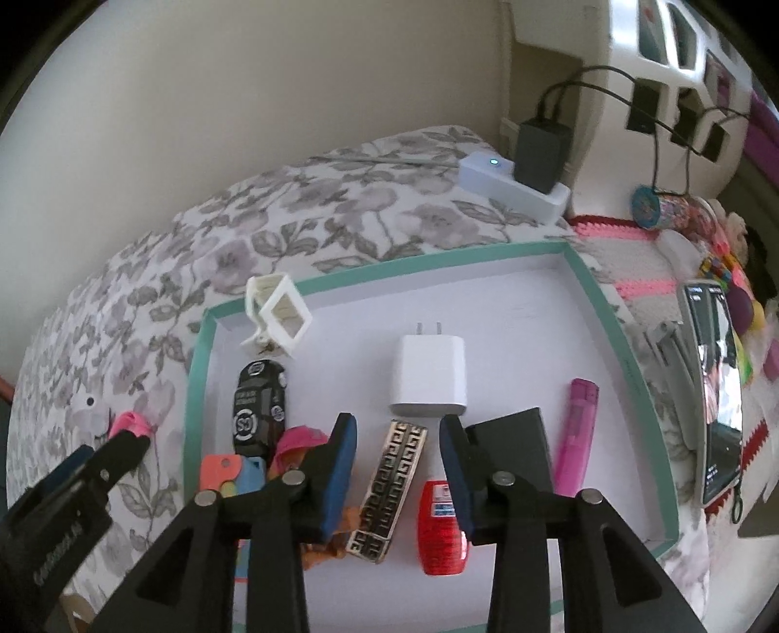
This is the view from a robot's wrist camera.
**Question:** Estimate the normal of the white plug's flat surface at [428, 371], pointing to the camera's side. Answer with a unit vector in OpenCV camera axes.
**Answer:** (-0.12, -0.56, -0.82)

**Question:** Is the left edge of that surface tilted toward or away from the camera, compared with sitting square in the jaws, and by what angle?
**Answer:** Away from the camera by 6 deg

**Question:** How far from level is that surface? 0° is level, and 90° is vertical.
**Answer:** 1 deg

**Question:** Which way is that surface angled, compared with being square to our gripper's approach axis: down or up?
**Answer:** Up

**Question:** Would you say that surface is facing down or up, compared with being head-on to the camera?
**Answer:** Up

